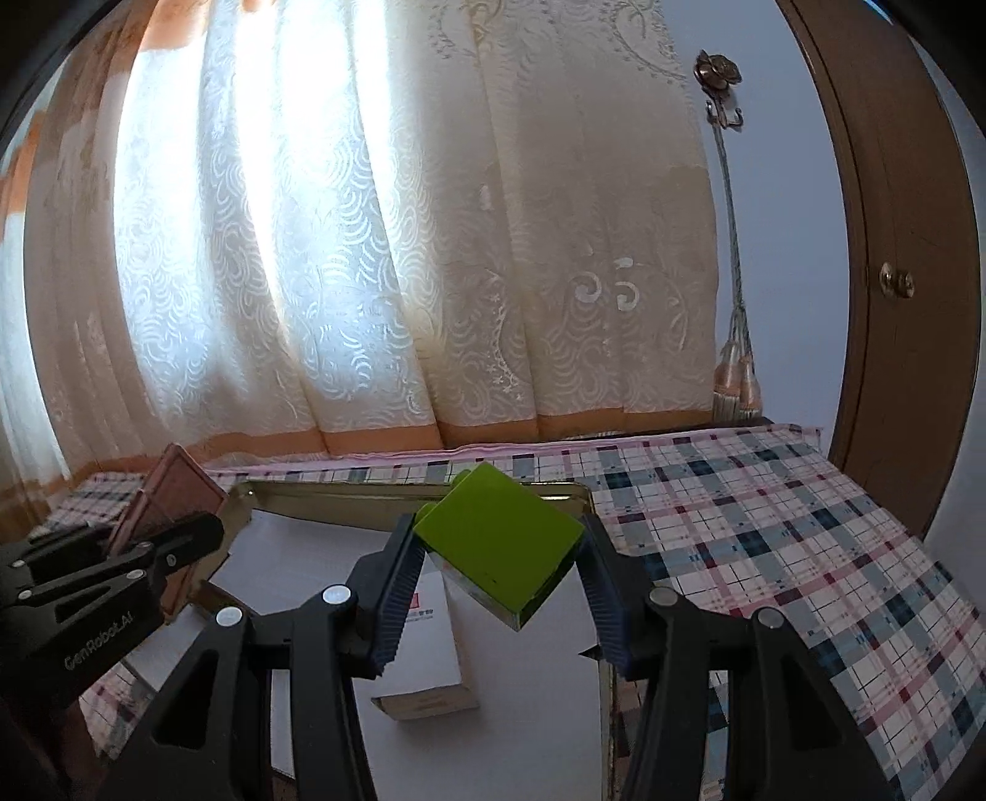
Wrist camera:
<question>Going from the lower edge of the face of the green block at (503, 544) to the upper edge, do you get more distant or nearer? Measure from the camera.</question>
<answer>More distant</answer>
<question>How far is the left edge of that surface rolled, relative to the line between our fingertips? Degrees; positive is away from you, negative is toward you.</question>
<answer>3</answer>
